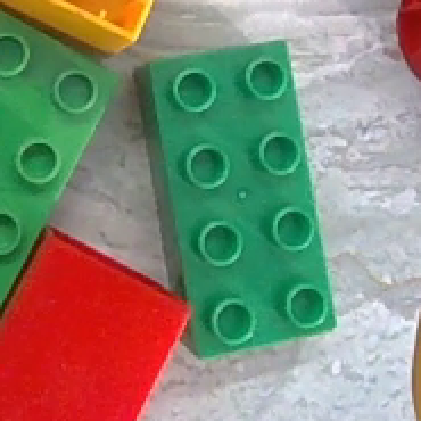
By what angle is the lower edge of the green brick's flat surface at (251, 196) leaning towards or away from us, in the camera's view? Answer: 3 deg away from us.
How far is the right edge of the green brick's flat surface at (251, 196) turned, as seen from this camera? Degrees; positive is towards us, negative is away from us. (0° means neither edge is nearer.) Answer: -14
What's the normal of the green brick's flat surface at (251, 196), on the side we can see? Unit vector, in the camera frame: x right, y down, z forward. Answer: (0.19, 0.07, -0.98)
